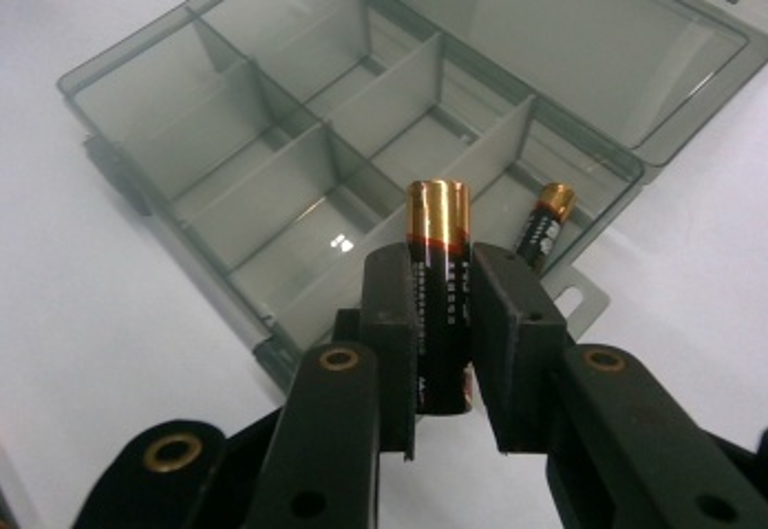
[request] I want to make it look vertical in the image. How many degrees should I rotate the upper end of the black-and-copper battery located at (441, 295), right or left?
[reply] Turn it right by 1°
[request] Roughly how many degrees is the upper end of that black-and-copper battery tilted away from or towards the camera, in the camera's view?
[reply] Away by 6°
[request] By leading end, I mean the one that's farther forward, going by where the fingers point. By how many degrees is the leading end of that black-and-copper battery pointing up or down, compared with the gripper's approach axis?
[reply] Up by 63°
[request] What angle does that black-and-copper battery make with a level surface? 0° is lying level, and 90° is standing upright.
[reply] 14°
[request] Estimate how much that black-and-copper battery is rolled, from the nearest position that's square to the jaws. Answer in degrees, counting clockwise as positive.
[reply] -1
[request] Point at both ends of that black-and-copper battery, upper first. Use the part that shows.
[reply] (439, 180) and (443, 413)
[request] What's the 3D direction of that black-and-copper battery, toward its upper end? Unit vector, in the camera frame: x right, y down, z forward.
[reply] [0.00, -0.99, 0.16]
